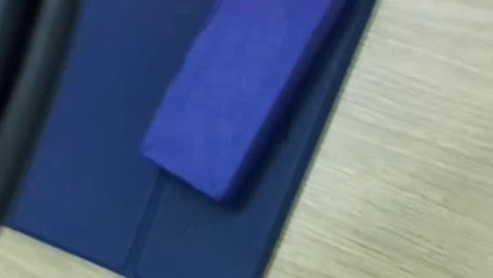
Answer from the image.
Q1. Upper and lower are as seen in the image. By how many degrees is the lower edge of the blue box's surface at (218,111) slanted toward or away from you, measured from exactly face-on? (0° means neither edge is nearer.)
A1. 7° toward me

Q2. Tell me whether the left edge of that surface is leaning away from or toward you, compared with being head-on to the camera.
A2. Away from me

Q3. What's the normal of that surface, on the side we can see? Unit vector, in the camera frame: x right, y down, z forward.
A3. (-0.15, -0.09, -0.99)

